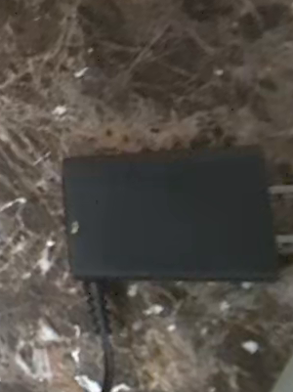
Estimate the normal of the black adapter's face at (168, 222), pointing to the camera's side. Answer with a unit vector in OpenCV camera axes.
[0.12, -0.13, -0.98]
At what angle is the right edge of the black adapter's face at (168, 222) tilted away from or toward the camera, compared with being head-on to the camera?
Away from the camera by 8 degrees
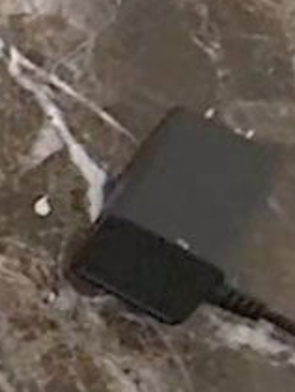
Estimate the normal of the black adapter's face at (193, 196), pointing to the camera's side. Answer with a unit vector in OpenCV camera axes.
[0.45, -0.59, -0.67]
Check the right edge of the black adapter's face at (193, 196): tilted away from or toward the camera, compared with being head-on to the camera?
Away from the camera
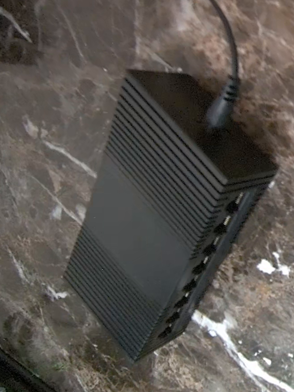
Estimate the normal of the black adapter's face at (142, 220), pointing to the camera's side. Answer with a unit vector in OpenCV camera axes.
[-0.85, 0.22, -0.48]
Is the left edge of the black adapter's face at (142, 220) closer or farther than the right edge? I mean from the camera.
Farther
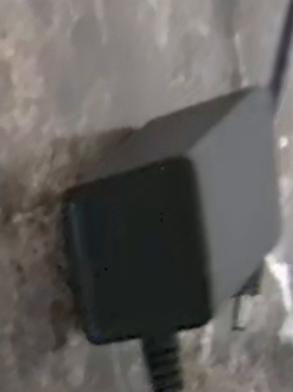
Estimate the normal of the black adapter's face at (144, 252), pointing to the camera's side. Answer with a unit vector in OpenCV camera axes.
[-0.28, 0.26, -0.93]
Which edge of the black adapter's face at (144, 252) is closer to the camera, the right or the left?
The right edge
